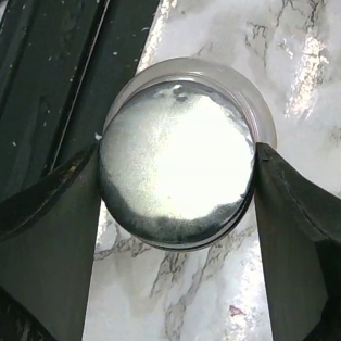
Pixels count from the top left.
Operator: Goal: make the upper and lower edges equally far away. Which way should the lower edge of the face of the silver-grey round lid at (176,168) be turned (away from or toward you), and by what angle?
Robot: turn it away from me by 6 degrees
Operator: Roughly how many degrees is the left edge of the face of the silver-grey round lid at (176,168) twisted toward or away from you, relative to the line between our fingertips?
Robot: away by 3 degrees
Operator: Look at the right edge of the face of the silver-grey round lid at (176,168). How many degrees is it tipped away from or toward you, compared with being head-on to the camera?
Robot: toward by 6 degrees
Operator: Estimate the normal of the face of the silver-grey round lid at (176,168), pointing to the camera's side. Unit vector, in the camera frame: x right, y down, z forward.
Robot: (-0.11, -0.11, -0.99)
